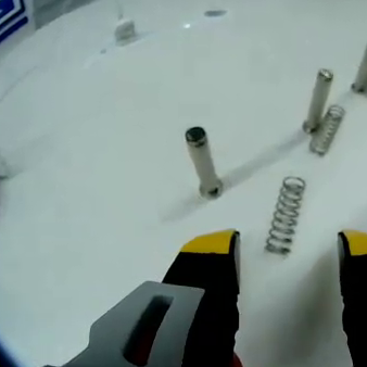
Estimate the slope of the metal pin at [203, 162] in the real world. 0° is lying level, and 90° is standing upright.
89 deg
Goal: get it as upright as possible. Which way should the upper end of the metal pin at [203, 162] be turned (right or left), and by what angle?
Turn it 1 deg right
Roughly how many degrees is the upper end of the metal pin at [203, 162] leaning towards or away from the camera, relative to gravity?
0 deg
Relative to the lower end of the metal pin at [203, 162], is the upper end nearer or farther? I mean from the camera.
Nearer
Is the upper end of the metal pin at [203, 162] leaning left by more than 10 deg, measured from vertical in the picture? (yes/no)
Yes
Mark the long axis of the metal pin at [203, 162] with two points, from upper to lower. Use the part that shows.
[192, 127] and [215, 197]
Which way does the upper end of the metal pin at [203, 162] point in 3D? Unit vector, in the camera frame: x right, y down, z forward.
(-0.26, -0.48, -0.84)
